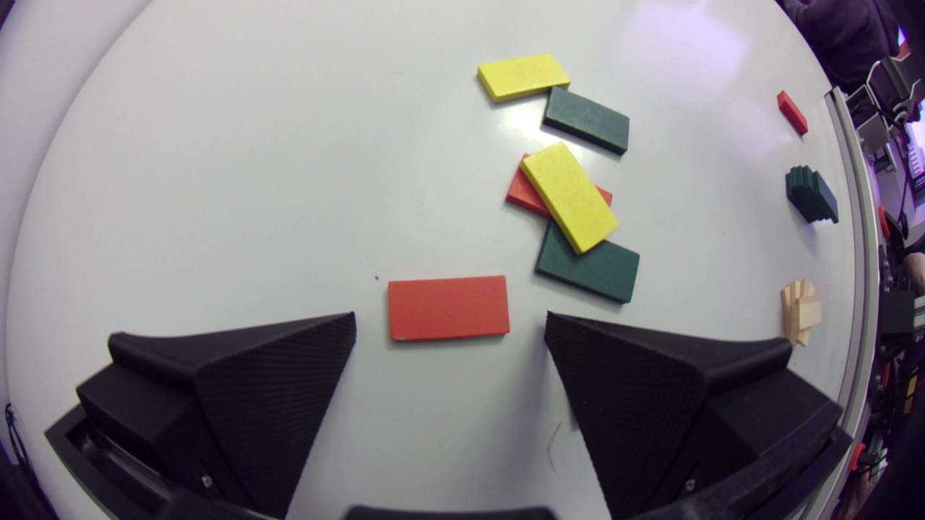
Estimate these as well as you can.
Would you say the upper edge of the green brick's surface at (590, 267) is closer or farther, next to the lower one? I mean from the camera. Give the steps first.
Normal (right, down, forward): x=0.09, y=-0.16, z=-0.98
Result: farther

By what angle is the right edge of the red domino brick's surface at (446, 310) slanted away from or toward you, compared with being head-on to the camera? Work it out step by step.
Normal (right, down, forward): x=0.07, y=-0.20, z=-0.98
Result: away from me by 1 deg

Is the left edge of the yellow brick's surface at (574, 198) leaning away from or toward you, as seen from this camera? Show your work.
Normal (right, down, forward): x=0.10, y=-0.17, z=-0.98
Result: toward me

